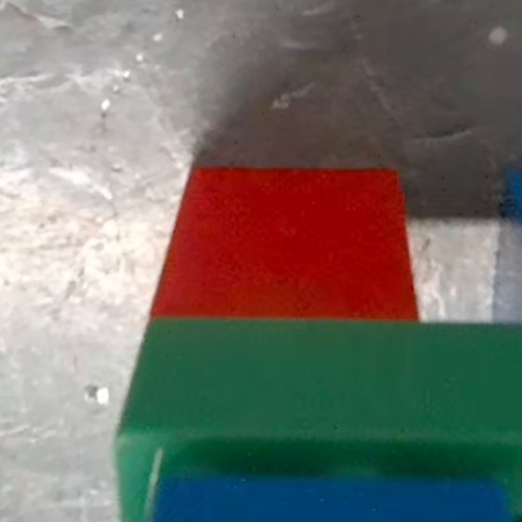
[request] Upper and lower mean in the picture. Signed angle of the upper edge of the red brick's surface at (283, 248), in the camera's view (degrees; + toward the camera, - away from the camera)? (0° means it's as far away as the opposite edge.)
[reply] -56
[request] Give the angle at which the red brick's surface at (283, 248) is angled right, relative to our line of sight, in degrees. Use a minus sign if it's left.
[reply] 0
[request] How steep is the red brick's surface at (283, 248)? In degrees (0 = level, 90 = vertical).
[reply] 86°
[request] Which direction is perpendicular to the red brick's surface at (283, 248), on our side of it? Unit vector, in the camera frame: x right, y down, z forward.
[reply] x=-0.02, y=-0.83, z=-0.56
